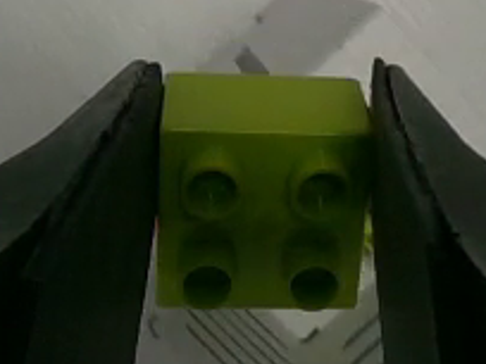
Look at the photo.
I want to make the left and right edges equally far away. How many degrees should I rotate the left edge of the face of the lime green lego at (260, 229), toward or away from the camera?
turn it 2° away from the camera
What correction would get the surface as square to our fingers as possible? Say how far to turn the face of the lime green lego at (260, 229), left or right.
turn it 6° left
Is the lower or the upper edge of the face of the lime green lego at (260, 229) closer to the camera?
upper
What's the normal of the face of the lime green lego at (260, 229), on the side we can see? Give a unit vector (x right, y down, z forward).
(0.01, 0.45, -0.89)
